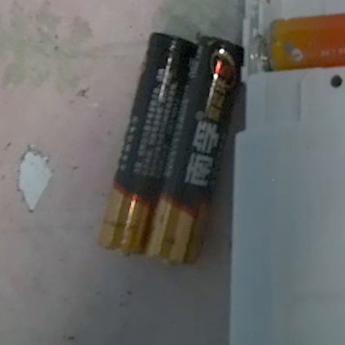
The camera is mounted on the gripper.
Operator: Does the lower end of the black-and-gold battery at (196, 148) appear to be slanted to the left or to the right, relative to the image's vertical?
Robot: left
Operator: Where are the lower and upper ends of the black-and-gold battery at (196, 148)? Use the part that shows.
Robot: (168, 261) and (223, 40)
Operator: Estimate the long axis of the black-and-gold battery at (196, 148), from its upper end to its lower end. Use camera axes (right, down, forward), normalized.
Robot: [-0.23, 0.97, 0.02]
